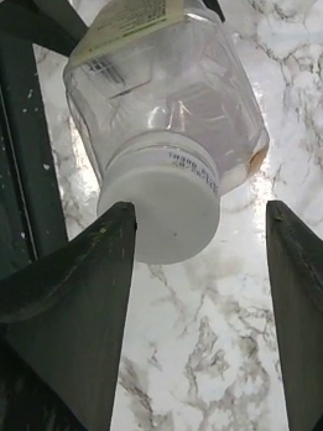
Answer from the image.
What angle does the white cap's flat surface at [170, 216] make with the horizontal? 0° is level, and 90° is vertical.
13°
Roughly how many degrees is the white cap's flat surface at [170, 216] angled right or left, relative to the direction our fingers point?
6° right
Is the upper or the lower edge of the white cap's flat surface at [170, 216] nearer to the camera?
the upper edge
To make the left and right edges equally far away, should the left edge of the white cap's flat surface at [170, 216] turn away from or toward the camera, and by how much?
turn it 1° away from the camera
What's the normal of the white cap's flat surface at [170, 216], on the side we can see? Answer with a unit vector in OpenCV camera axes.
[-0.01, 0.59, -0.81]
